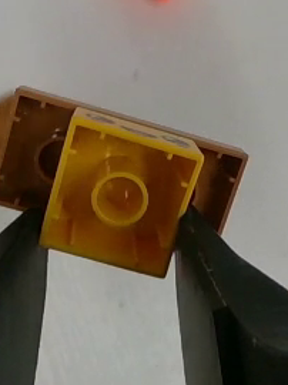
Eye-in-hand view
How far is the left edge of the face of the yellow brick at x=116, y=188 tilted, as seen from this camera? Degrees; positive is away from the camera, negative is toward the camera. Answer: -1
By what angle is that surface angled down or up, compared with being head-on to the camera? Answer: down by 10°
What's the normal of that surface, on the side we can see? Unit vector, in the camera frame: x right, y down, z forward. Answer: [0.06, 0.19, -0.98]
